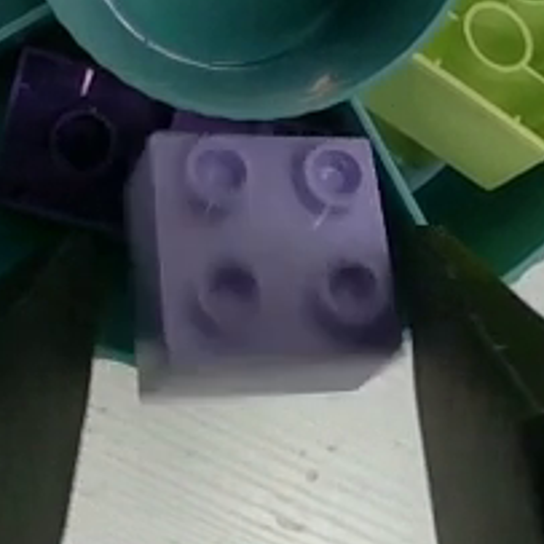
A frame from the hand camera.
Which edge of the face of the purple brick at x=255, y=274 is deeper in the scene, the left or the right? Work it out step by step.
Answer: Normal (right, down, forward): (0.30, -0.09, -0.95)
Result: The right edge
